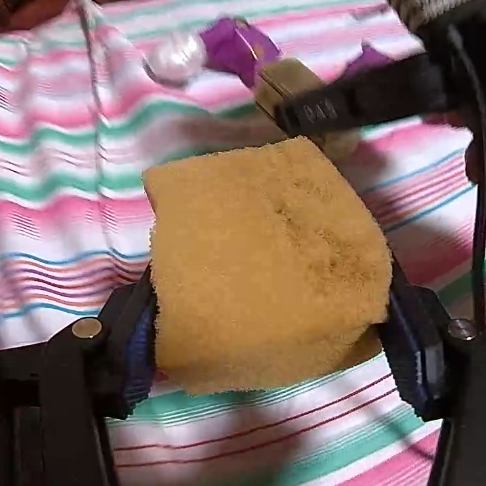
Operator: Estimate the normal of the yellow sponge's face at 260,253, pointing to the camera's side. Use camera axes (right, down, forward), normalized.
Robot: x=-0.03, y=-0.54, z=-0.84
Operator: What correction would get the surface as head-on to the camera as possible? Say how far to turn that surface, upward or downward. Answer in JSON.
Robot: {"turn": "down", "degrees": 31}
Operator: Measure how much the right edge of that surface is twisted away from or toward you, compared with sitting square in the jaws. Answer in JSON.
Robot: {"direction": "away", "degrees": 1}
